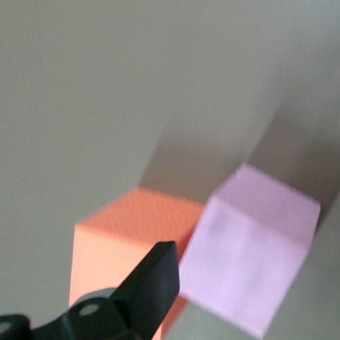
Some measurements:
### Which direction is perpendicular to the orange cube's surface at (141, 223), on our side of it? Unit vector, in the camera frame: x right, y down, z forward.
[0.07, -0.89, -0.45]

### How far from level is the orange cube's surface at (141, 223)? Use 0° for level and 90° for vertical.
87 deg

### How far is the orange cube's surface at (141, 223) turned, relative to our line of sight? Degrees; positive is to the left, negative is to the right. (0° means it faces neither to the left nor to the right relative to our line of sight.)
-2

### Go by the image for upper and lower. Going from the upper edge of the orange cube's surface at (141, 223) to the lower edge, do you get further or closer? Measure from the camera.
closer

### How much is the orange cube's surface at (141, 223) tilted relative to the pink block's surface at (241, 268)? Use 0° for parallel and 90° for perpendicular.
85 deg

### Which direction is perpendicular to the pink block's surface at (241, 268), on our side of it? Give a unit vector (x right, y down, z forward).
[-0.48, 0.29, -0.83]

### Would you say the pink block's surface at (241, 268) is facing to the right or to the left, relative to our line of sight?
to the left

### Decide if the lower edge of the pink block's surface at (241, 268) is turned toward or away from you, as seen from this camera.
away from me

